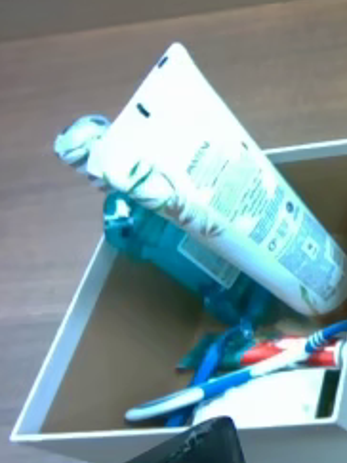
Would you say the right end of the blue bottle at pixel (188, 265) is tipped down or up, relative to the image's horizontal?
down
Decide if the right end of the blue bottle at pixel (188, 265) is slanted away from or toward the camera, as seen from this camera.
away
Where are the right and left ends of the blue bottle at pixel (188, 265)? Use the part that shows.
(270, 318) and (97, 205)
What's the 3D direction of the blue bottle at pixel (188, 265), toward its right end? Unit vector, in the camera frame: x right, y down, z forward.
[0.62, 0.51, 0.60]
